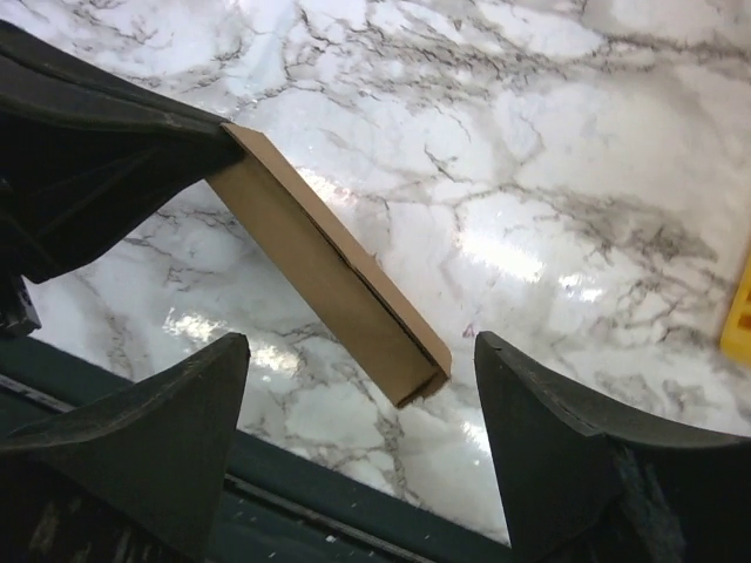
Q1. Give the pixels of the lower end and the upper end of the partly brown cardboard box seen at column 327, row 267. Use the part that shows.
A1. column 431, row 394 and column 217, row 132

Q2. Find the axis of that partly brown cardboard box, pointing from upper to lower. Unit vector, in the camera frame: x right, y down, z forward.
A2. x=0.63, y=0.77, z=-0.03

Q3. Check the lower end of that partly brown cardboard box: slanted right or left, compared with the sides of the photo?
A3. right

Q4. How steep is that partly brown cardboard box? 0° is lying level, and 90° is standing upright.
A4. 1°

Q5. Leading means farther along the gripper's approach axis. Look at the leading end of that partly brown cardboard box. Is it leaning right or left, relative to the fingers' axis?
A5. left

